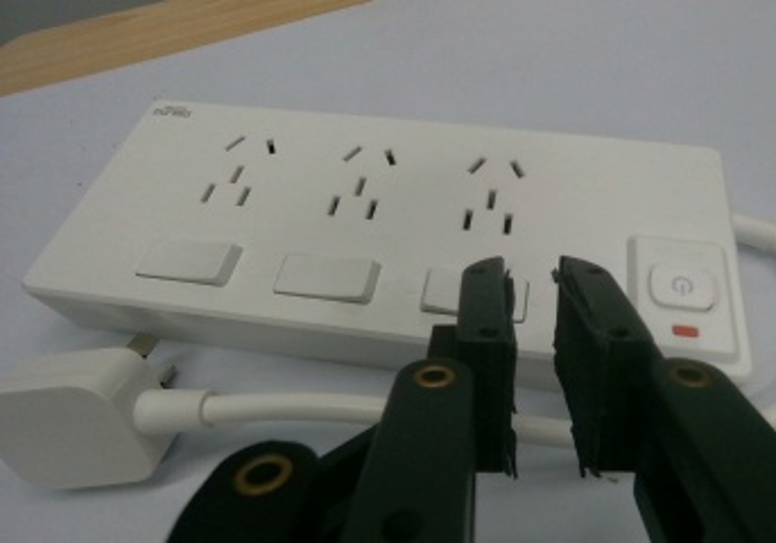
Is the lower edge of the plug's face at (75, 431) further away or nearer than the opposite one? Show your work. Normal (right, down, forward): (-0.12, 0.50, -0.86)
Result: Further away
